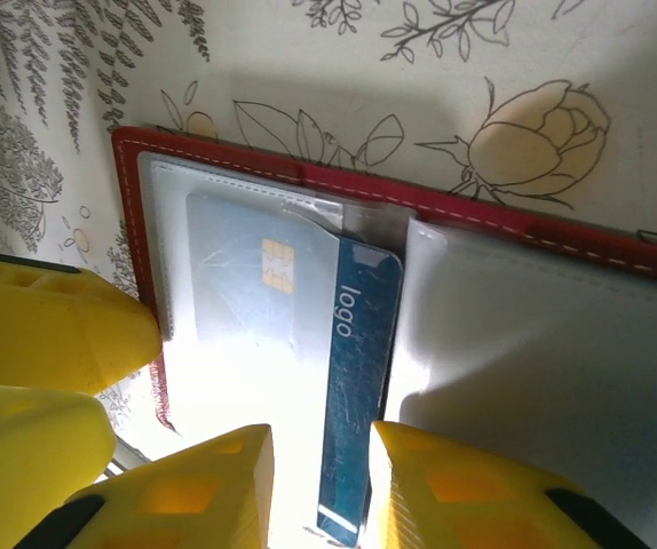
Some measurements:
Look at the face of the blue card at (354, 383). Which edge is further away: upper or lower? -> Lower
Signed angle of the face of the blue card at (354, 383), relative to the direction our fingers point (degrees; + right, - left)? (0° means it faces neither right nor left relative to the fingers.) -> -37
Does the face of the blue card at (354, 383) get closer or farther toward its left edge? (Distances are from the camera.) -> Farther
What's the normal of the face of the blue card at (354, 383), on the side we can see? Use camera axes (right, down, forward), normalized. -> (-0.57, 0.35, -0.74)
